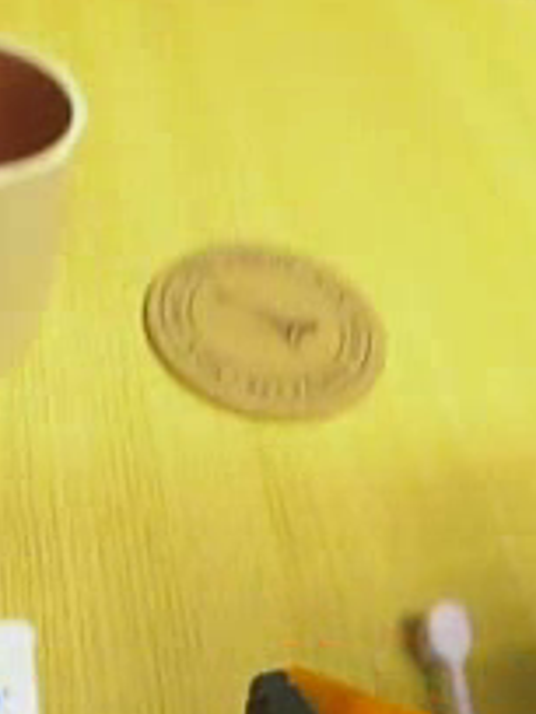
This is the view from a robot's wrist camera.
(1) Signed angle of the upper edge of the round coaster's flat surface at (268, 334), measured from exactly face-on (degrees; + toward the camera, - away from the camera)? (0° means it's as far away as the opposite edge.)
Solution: -41
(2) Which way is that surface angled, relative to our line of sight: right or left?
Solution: right
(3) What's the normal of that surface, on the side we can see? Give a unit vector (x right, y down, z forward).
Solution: [0.27, -0.62, -0.74]
